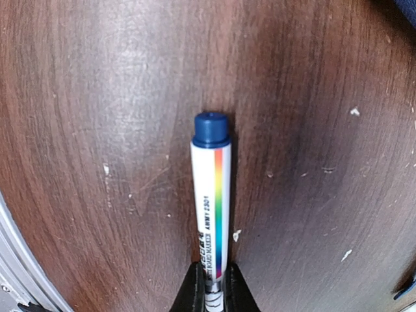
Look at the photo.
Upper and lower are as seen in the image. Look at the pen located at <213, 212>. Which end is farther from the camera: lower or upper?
the lower end
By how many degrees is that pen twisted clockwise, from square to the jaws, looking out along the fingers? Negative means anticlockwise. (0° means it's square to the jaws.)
0
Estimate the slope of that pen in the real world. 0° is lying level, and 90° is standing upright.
0 deg
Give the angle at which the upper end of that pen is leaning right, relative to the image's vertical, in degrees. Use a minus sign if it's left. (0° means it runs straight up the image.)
-1
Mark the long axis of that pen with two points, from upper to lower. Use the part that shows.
<212, 112> and <214, 311>
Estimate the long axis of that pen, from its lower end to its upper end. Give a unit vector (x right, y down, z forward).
(-0.02, -0.91, -0.42)
